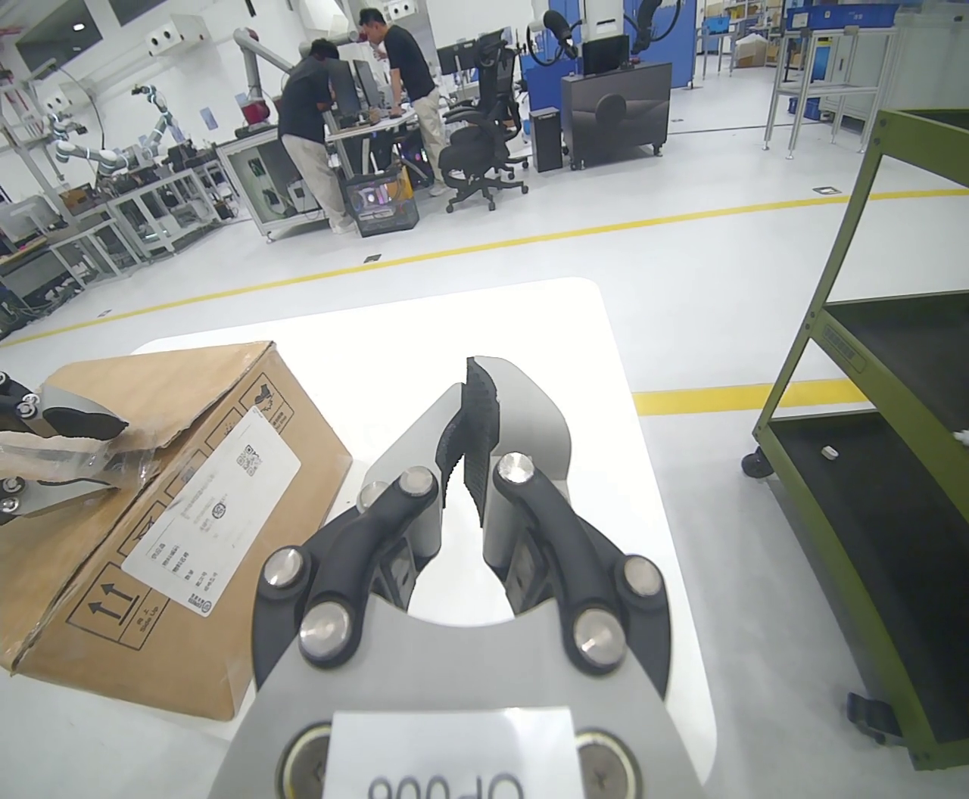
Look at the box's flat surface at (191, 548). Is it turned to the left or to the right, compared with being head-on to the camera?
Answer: to the right
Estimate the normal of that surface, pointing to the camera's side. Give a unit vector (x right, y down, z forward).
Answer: x=0.96, y=-0.02, z=-0.28
